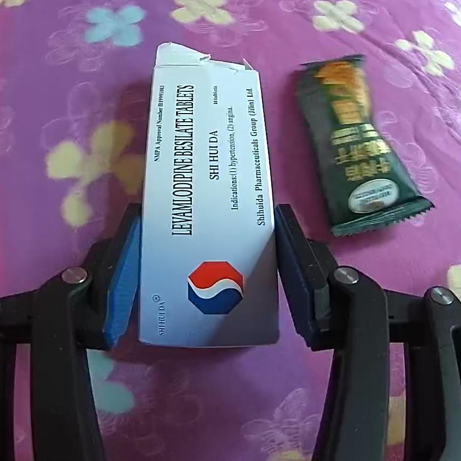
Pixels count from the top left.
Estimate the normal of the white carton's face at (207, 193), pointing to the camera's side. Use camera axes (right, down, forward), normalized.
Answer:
x=0.12, y=-0.20, z=-0.97
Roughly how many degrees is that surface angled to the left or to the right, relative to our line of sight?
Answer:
4° to the right
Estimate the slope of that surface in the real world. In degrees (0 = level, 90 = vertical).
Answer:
1°
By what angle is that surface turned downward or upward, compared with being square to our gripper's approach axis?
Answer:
45° upward
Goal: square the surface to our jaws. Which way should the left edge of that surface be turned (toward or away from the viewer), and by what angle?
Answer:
Turn it 2° away from the viewer
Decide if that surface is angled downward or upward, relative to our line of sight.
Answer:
Upward
